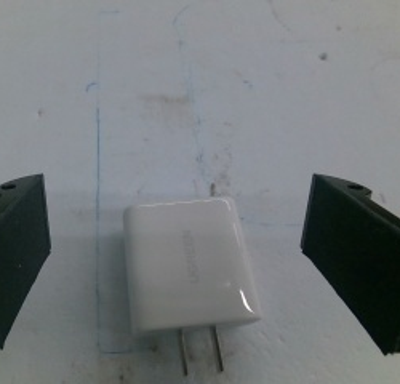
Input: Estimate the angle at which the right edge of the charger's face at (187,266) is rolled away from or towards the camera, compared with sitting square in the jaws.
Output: 1 degree away
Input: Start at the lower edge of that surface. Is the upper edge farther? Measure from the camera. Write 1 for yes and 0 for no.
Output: 1
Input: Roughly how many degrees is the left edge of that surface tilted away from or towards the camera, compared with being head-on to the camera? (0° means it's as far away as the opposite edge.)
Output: 8 degrees towards
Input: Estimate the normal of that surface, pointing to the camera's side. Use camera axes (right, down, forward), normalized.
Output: (0.16, -0.45, -0.88)
